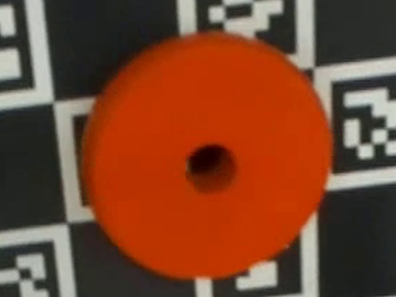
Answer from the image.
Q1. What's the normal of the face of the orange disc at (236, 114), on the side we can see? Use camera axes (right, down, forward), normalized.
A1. x=0.21, y=0.28, z=-0.94

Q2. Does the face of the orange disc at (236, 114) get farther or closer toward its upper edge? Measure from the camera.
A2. closer

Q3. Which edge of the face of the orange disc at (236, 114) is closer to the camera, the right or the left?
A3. left

